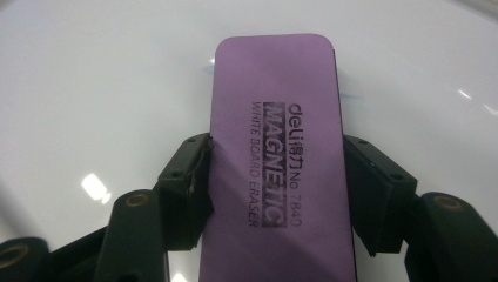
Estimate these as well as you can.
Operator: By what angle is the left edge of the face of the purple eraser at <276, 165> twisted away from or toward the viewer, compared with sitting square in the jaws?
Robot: away by 6°
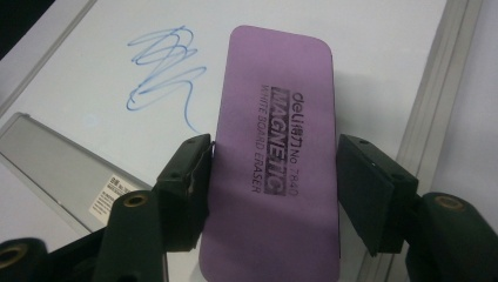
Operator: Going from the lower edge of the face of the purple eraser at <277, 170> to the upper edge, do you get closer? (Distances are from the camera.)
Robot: no
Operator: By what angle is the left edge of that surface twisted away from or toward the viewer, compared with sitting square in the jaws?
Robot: toward by 2°
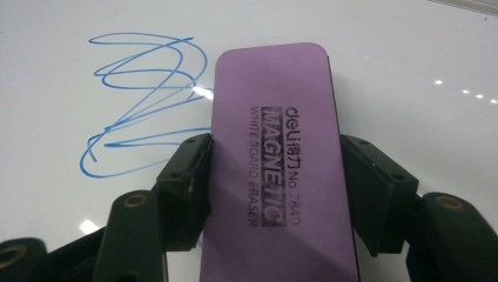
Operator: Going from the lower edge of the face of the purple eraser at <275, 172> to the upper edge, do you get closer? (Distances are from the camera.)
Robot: no
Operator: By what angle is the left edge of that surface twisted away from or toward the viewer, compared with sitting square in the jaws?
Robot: away by 8°
